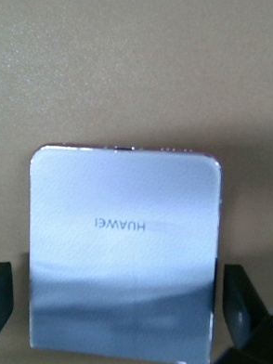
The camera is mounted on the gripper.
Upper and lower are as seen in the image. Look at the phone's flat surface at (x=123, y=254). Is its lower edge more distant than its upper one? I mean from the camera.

yes

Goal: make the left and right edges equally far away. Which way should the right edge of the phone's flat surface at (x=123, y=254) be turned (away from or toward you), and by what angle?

turn it away from me by 8 deg

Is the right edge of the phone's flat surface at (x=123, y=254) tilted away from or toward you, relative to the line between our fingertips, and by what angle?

toward me by 5 deg

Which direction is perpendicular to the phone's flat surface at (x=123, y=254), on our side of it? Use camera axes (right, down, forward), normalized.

(-0.10, 0.16, -0.98)

